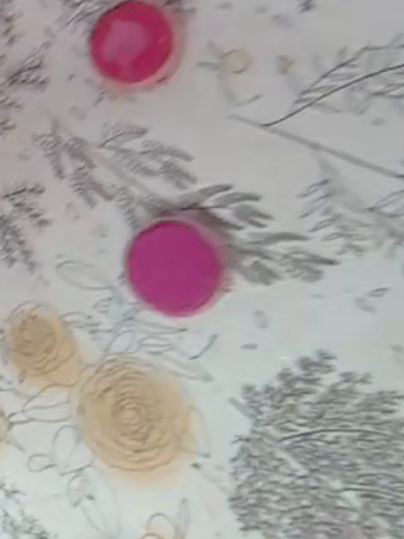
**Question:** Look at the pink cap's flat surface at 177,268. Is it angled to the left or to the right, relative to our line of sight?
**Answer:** left

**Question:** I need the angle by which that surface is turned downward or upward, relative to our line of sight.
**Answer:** 0 deg

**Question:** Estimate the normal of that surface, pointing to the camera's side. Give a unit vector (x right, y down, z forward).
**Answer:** (-0.18, 0.01, -0.98)

